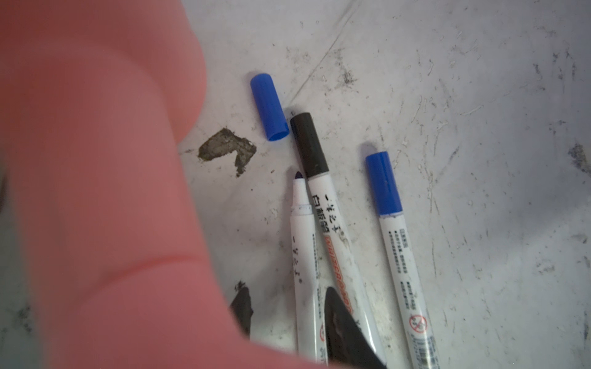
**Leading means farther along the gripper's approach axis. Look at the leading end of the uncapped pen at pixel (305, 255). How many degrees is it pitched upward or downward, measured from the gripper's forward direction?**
up by 60 degrees

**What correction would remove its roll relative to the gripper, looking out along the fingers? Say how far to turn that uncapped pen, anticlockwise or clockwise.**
turn it clockwise by 5 degrees

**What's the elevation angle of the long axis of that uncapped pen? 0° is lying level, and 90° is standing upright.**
4 degrees

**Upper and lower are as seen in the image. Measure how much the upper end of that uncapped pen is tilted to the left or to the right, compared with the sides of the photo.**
left by 4 degrees

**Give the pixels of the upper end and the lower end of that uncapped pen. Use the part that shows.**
(299, 171) and (313, 363)

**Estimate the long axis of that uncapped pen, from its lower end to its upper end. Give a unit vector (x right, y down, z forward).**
(-0.08, -1.00, 0.04)

